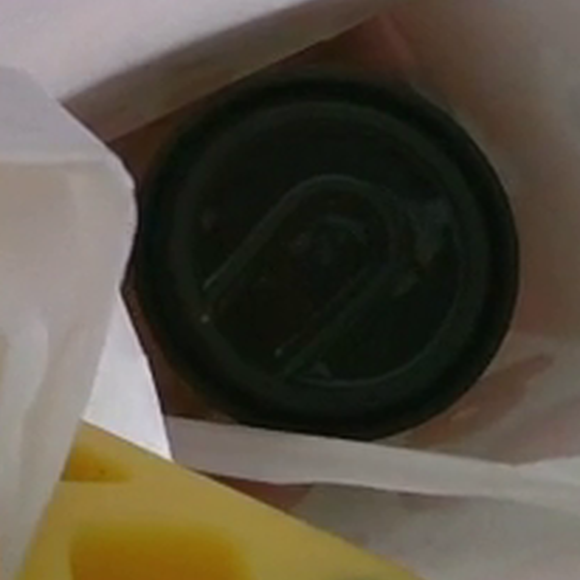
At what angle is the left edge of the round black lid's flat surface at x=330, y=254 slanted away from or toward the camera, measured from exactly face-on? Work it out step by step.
Normal (right, down, forward): x=0.12, y=0.01, z=-0.99
Result: 9° toward
